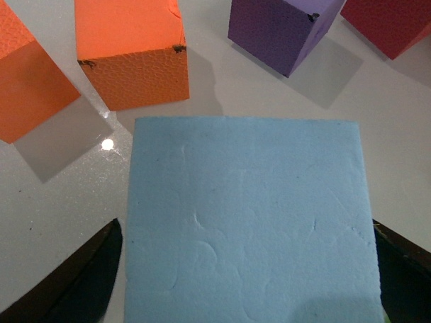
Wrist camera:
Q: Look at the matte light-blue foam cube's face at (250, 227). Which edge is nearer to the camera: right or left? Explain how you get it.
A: Normal (right, down, forward): (0.07, -0.26, -0.96)
Result: the left edge
